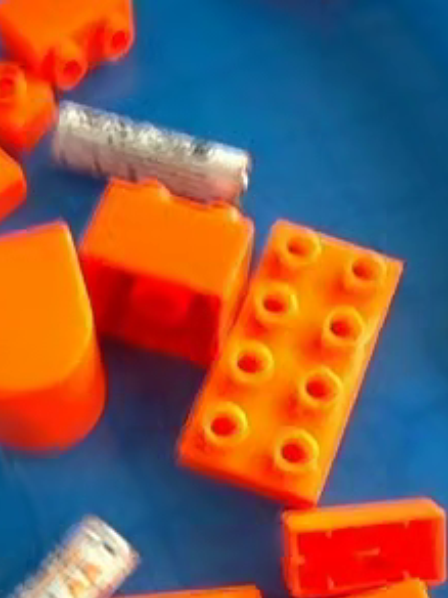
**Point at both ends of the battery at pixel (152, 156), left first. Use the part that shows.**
(53, 131) and (247, 181)

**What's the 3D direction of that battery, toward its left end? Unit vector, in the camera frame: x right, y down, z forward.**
[-0.95, -0.27, 0.17]

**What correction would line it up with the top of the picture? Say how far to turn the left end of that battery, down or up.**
Turn it 15 deg down.

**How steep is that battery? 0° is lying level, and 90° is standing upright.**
3 deg.

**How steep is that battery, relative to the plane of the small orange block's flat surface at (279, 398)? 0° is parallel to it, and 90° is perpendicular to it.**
4 deg.

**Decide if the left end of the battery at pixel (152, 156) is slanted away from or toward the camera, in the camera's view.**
Away.

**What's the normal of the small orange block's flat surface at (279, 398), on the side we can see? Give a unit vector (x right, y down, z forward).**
[0.07, -0.51, -0.86]

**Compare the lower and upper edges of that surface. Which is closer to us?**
Lower.

